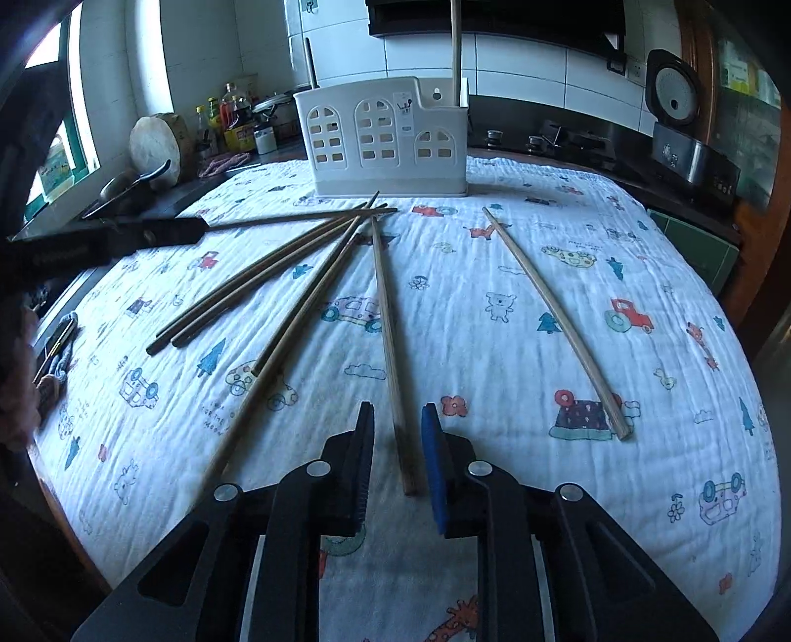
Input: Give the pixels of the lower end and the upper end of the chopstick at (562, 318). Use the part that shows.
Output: (624, 439) and (482, 208)
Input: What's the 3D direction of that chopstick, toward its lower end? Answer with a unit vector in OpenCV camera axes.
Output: (0.10, 0.69, -0.71)
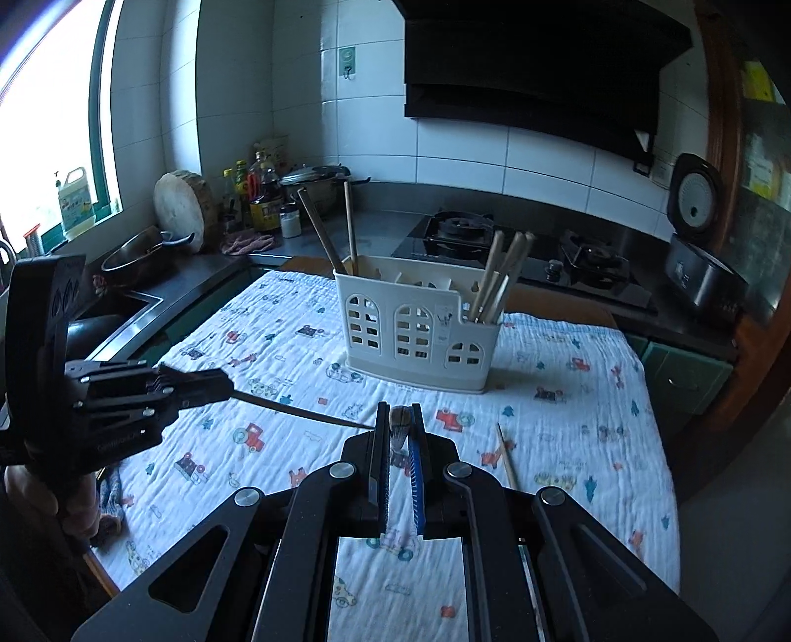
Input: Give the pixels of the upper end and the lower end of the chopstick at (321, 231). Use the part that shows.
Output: (300, 187) and (342, 274)
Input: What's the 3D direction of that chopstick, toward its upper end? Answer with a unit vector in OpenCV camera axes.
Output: (-0.35, -0.78, -0.51)
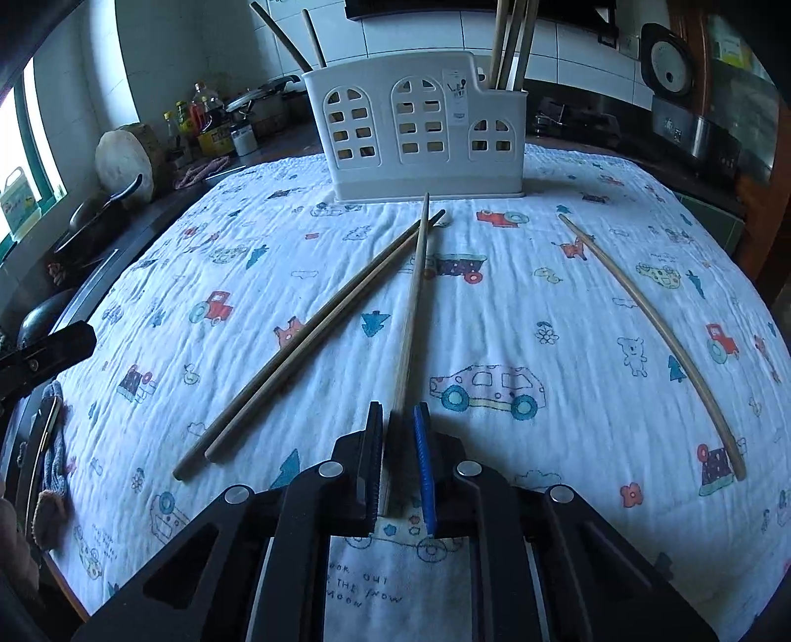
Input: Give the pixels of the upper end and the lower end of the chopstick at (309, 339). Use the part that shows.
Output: (420, 224) and (208, 460)
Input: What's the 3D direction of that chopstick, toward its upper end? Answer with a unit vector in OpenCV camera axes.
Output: (0.53, -0.67, 0.52)
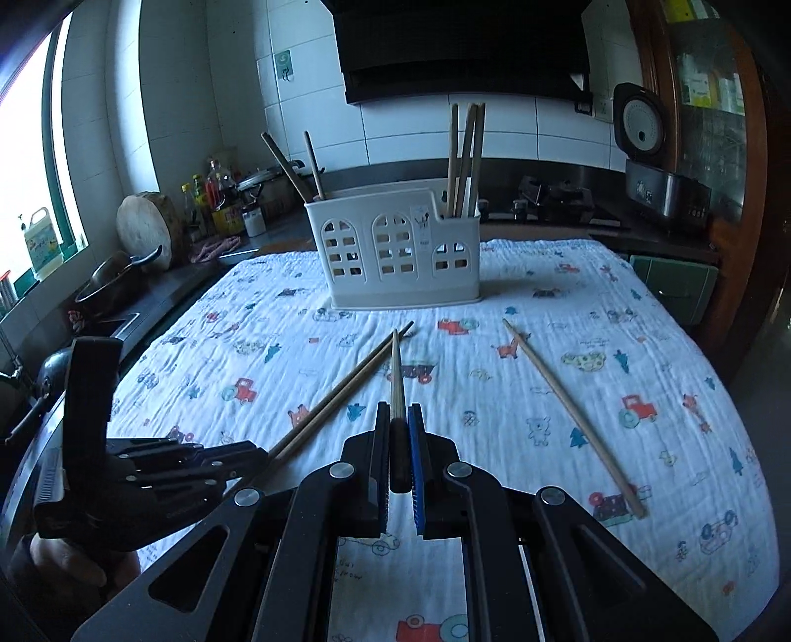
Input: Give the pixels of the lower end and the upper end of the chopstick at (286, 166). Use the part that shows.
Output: (311, 202) and (262, 132)
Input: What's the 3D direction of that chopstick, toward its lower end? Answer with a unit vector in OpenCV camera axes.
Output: (0.47, 0.70, 0.54)
